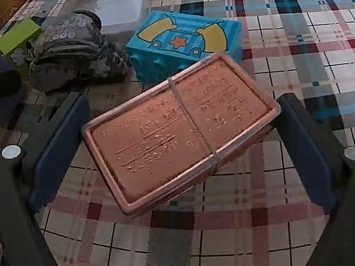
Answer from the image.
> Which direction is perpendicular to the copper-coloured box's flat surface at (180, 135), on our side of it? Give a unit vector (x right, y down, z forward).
[-0.05, -0.39, -0.92]
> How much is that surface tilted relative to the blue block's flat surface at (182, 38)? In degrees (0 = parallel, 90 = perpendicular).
8°
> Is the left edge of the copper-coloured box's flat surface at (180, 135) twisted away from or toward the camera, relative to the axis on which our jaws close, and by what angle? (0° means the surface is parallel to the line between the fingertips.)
away by 3°
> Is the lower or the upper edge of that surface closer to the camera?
lower
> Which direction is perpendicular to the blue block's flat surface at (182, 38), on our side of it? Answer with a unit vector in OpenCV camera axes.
[-0.17, -0.46, -0.87]
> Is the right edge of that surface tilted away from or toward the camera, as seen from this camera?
toward
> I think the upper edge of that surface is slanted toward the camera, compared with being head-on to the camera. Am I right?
no
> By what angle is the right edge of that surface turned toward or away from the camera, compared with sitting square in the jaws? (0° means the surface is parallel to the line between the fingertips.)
toward by 9°
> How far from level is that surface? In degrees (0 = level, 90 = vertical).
1°
